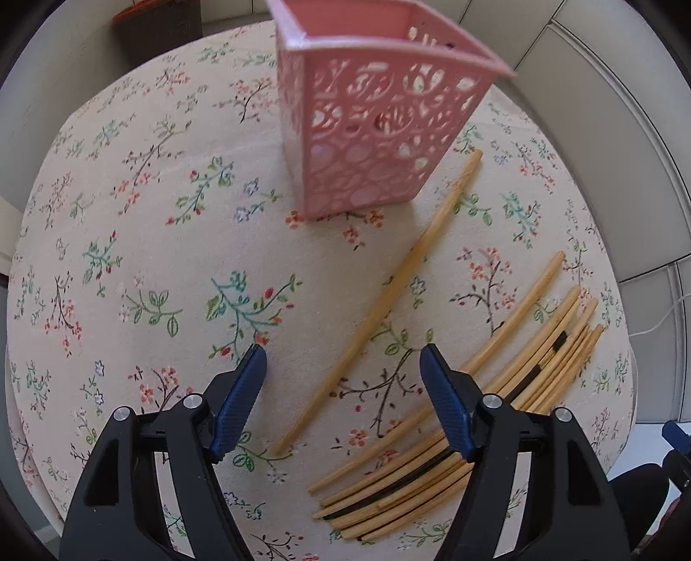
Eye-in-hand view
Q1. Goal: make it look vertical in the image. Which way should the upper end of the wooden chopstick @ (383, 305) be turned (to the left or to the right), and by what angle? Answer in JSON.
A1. {"turn": "left", "degrees": 34}

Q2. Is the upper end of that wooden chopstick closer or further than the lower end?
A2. Further

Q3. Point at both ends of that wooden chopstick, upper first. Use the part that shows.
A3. (479, 149) and (275, 453)

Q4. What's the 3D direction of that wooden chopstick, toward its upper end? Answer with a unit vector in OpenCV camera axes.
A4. (0.57, -0.77, 0.27)

